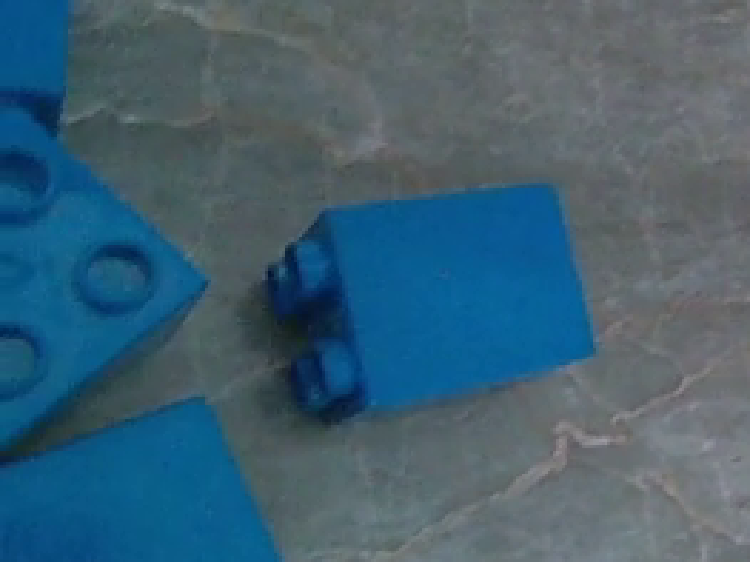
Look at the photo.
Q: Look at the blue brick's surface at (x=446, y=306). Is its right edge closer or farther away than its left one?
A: Farther away
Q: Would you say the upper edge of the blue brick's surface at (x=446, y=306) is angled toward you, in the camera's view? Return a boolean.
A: False
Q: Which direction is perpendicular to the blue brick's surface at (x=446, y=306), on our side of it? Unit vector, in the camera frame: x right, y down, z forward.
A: x=0.25, y=-0.19, z=-0.95
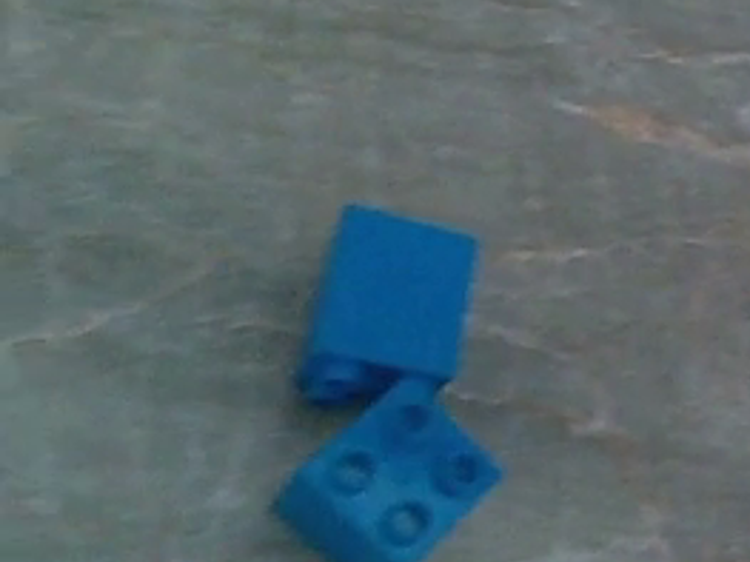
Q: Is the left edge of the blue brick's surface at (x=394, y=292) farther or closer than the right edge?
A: Closer
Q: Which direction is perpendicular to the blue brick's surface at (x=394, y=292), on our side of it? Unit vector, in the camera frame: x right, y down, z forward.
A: x=0.21, y=-0.36, z=-0.91
